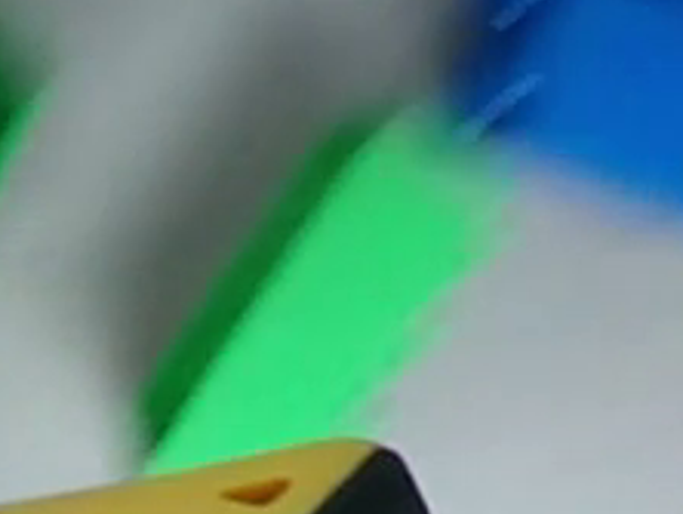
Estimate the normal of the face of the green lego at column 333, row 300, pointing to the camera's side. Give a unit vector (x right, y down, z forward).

(0.27, 0.15, -0.95)

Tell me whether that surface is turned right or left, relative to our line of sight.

Right

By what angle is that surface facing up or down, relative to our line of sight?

11 degrees down

